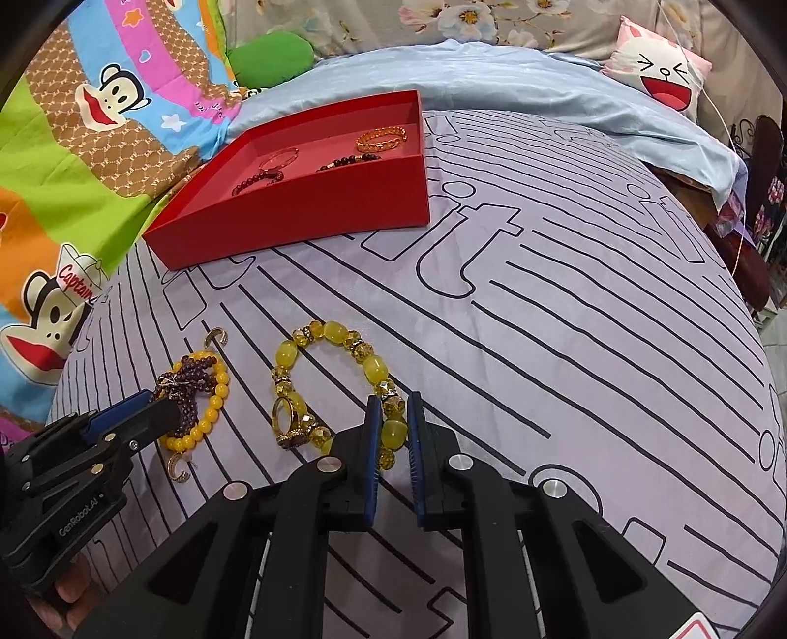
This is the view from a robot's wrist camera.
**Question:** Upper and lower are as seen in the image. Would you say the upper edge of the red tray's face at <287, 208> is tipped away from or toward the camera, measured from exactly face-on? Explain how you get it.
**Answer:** Normal (right, down, forward): x=-0.04, y=0.83, z=-0.56
Result: toward the camera

